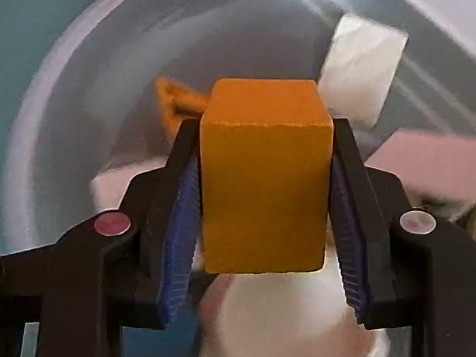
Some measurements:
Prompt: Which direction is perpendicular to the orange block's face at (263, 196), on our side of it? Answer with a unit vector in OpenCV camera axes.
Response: [-0.06, 0.47, -0.88]

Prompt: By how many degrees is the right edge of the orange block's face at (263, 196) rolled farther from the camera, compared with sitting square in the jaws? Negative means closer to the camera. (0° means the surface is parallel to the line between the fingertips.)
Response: 0

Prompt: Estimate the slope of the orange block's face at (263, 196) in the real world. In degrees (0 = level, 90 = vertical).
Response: 51 deg

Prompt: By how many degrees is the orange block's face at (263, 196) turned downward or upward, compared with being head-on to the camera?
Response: 30 deg downward

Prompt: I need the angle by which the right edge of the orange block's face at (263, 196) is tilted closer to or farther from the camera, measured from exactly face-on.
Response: 0 deg

